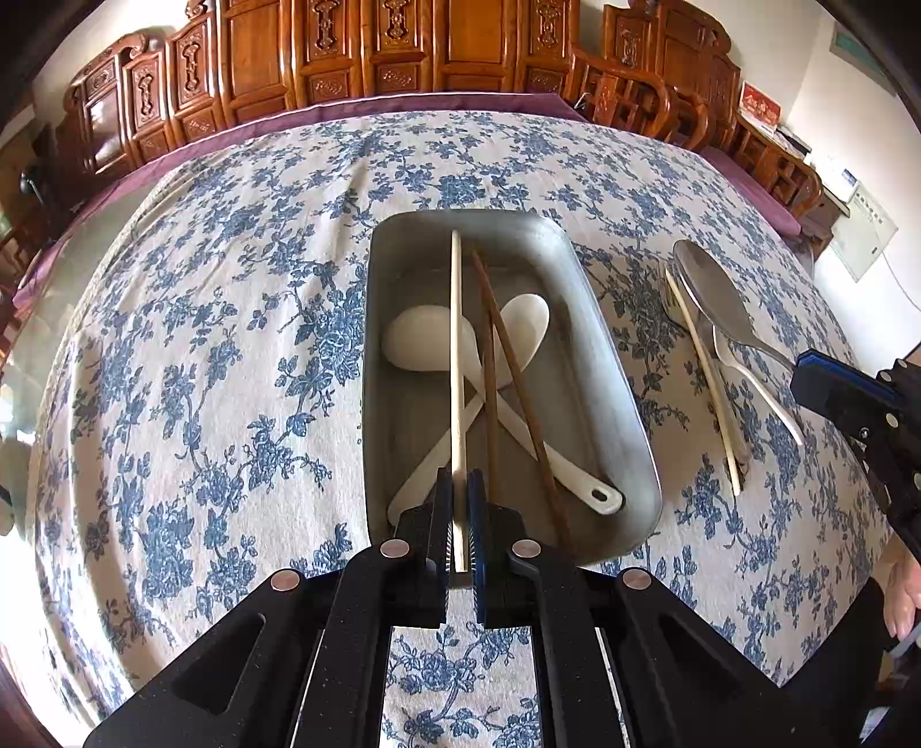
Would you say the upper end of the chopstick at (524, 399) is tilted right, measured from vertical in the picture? Nope
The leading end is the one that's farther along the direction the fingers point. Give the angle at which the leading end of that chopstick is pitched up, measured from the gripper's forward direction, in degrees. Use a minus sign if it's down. 56
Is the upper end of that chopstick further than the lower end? Yep
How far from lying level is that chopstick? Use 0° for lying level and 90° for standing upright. 8 deg
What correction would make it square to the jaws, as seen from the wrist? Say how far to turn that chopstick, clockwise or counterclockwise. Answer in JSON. {"turn": "clockwise", "degrees": 17}
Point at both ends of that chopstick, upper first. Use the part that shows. (471, 246) and (568, 553)
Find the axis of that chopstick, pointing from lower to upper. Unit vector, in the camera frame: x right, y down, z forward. (-0.25, -0.90, 0.35)
